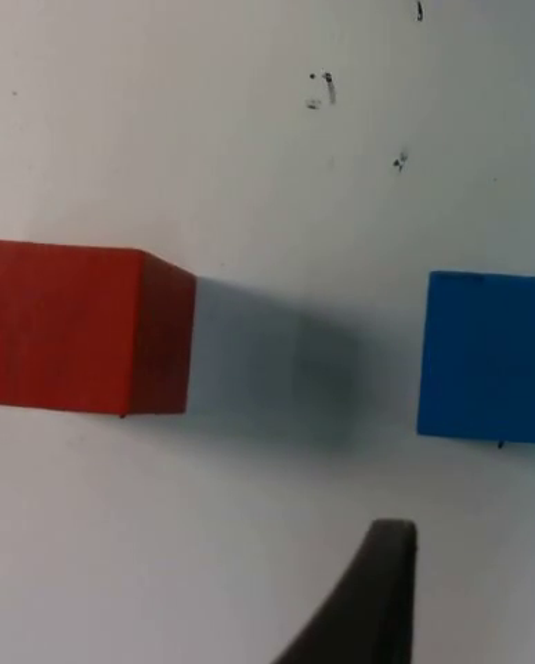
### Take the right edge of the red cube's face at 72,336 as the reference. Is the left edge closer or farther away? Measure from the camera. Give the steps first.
Normal (right, down, forward): [-0.22, -0.10, -0.97]
Result: Farther away.

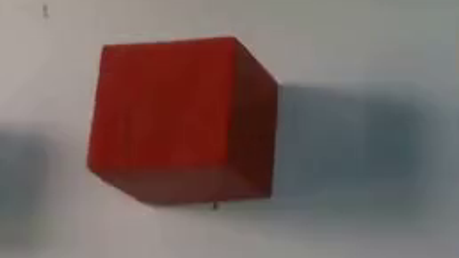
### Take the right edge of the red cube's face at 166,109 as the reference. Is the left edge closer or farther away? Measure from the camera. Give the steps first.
Normal (right, down, forward): [-0.33, -0.34, -0.88]
Result: Farther away.

